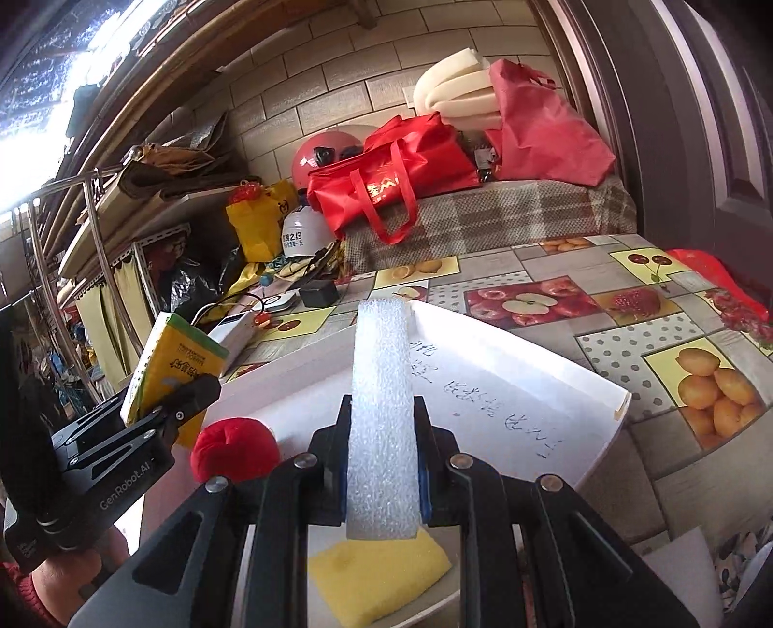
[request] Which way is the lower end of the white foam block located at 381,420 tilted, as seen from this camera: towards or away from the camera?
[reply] Towards
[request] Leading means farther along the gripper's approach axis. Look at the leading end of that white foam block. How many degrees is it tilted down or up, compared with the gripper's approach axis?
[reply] 33° up
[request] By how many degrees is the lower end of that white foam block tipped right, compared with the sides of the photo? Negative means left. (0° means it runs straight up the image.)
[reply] 1
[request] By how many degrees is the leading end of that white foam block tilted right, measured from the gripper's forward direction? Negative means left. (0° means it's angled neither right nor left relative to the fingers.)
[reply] -1
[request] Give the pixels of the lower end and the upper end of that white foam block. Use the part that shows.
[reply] 384,540 and 379,298
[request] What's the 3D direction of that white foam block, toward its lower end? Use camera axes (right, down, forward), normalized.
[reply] [0.03, 0.71, -0.71]
